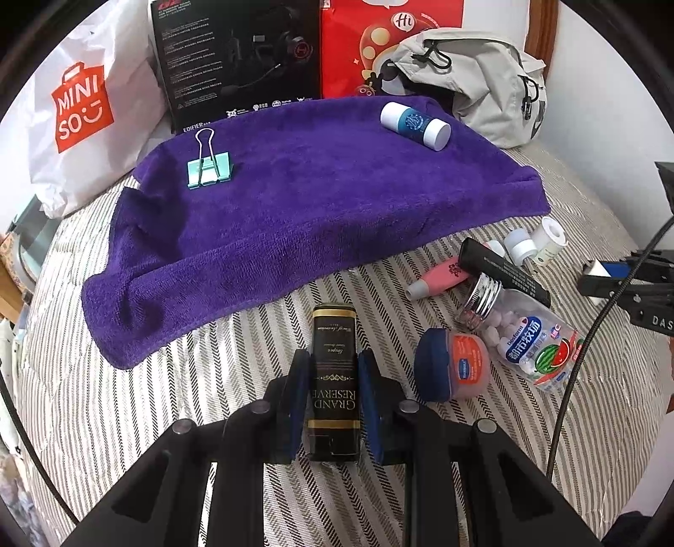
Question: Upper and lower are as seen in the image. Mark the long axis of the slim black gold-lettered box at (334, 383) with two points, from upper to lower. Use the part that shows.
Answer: (334, 303) and (333, 461)

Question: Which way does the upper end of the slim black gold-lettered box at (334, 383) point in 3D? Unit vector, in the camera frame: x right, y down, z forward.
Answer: (0.00, -0.83, 0.57)

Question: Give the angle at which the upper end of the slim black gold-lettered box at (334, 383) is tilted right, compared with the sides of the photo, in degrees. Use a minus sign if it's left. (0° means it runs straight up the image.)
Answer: 0

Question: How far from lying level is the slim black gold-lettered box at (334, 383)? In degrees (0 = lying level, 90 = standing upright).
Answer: 0 degrees

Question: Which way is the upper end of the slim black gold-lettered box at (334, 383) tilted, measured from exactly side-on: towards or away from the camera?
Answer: Away

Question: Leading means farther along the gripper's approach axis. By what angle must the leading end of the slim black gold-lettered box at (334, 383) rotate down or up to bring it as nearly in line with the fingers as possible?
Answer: Turn it down by 44 degrees

